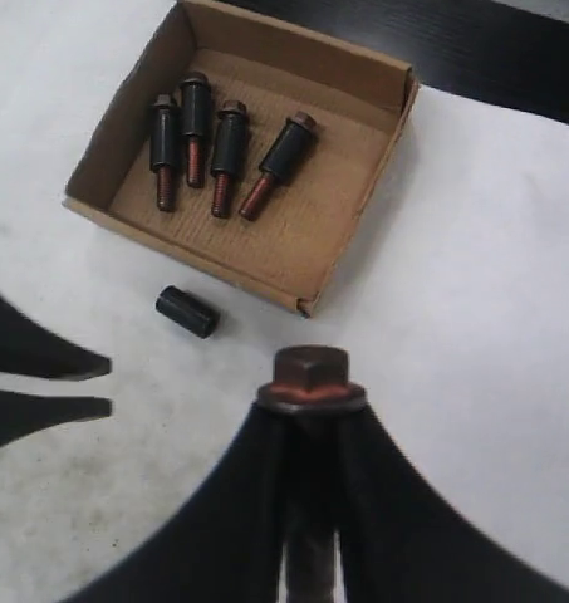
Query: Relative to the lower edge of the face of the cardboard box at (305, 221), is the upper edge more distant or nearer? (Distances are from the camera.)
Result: more distant
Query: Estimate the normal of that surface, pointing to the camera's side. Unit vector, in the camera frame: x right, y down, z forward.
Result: x=-0.14, y=-0.22, z=-0.97
